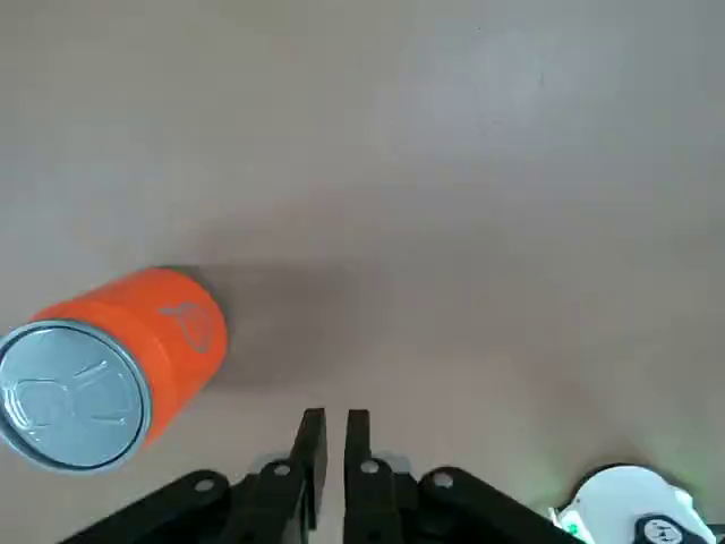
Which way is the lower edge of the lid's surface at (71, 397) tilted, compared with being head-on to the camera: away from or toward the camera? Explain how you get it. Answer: Normal (right, down, forward): x=-0.04, y=0.22, z=-0.98
Result: away
